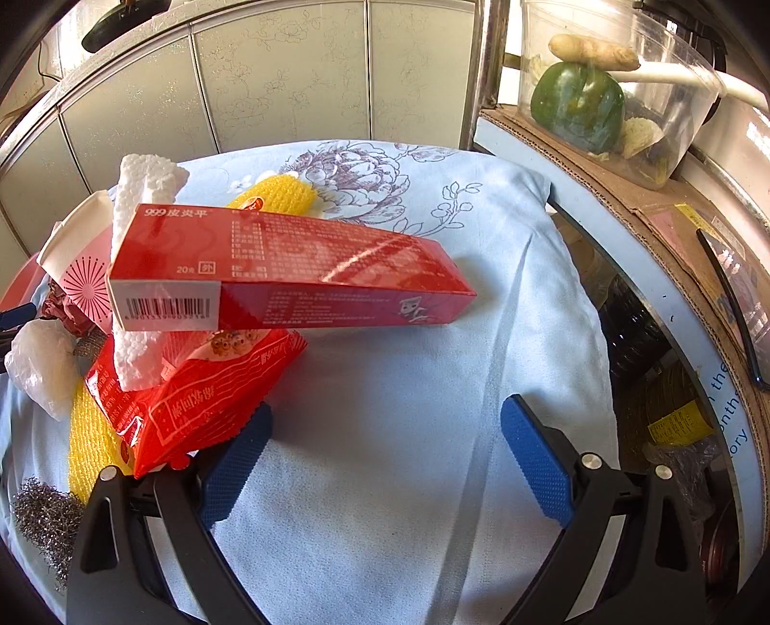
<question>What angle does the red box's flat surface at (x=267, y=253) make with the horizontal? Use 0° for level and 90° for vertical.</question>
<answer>29 deg</answer>
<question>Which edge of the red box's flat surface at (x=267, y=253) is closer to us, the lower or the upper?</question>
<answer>the lower edge</answer>
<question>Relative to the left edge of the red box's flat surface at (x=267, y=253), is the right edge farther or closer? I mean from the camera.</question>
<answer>farther</answer>
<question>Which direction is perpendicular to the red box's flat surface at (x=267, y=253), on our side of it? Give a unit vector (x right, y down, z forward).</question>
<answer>x=0.44, y=-0.65, z=-0.62</answer>
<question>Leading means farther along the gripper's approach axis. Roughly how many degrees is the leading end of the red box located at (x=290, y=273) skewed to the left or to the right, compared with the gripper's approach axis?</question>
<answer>to the right by 56 deg</answer>
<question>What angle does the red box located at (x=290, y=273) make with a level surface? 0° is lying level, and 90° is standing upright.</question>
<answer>29 deg</answer>
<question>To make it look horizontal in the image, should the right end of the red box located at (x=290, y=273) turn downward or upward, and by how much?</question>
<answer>turn it upward by 3 deg</answer>
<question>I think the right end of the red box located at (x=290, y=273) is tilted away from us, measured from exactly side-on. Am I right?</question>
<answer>yep</answer>
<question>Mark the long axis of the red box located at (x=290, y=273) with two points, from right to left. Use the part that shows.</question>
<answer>(x=476, y=289) and (x=108, y=268)</answer>
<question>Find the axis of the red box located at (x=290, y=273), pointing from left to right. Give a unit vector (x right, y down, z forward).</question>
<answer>x=0.83, y=0.01, z=0.56</answer>
